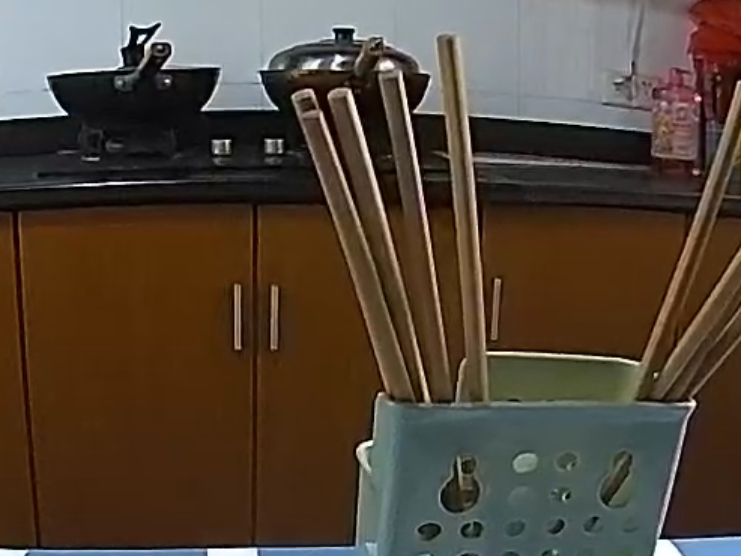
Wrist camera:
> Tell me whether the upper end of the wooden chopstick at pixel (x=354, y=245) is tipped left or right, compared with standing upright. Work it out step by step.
Ends: upper (x=302, y=91); lower (x=401, y=402)
Axis, lower to upper (right, down, forward): [-0.24, -0.82, -0.52]
Up: [0.06, -0.98, -0.18]
Result: left
